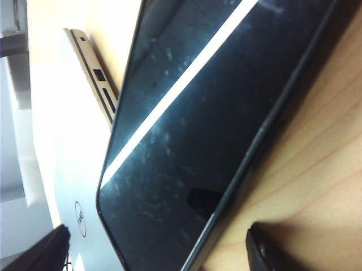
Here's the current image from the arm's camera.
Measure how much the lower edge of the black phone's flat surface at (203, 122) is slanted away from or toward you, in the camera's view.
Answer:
2 degrees away from me.
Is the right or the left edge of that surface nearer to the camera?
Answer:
The right edge.
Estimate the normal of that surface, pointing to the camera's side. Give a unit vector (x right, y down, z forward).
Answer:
(-0.74, 0.06, -0.67)
